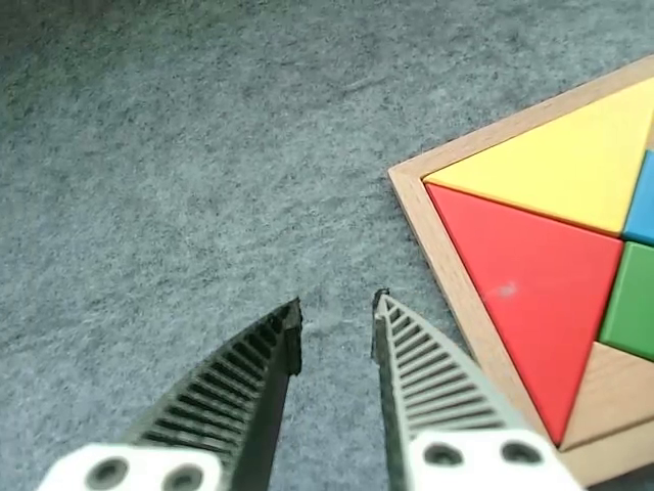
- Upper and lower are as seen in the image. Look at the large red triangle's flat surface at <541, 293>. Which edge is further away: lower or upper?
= The upper edge
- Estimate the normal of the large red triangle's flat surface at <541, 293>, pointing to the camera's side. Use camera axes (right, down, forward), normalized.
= x=-0.26, y=-0.35, z=-0.90
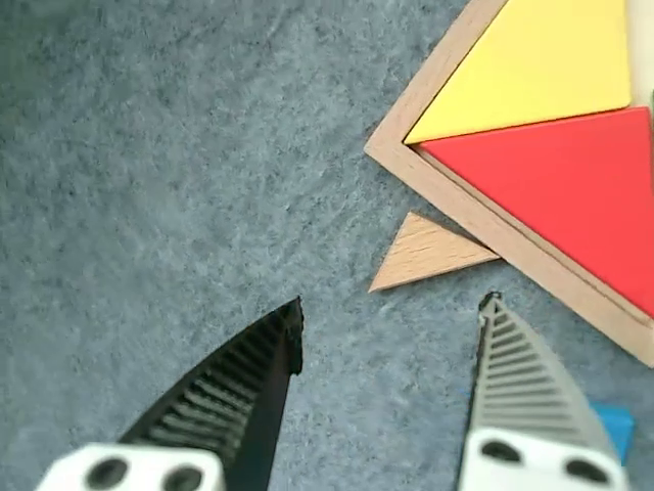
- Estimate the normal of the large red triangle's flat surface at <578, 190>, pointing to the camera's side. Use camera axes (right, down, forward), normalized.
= x=-0.28, y=0.19, z=-0.94
